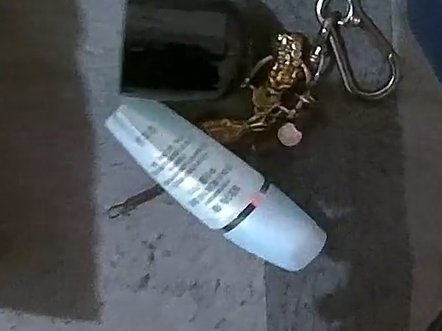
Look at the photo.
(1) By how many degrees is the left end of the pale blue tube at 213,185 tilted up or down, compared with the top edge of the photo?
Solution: 39 degrees up
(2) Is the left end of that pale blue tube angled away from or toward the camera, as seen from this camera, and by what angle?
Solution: 7 degrees toward
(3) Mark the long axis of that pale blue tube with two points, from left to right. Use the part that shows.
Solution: 118,101 and 313,260
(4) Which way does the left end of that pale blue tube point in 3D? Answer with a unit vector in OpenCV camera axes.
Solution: [-0.74, -0.67, -0.11]
